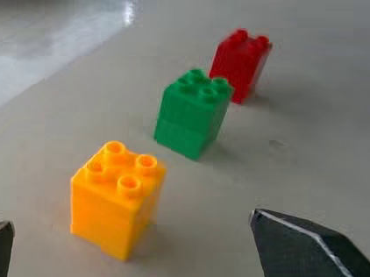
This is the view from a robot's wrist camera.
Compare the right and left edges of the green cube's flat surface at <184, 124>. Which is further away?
the left edge
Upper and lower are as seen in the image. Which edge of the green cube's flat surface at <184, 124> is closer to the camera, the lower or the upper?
the upper edge
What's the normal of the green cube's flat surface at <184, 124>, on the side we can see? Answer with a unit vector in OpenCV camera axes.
[-0.37, 0.38, -0.85]
